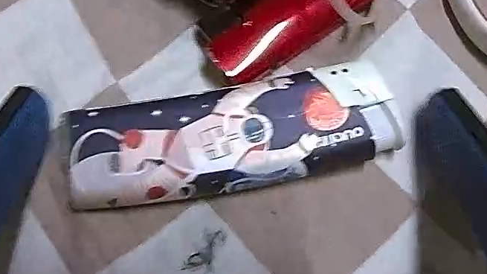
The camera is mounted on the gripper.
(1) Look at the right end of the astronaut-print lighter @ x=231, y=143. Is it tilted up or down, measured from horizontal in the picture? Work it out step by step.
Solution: Ends: right x=396, y=102; left x=64, y=167
Result: up
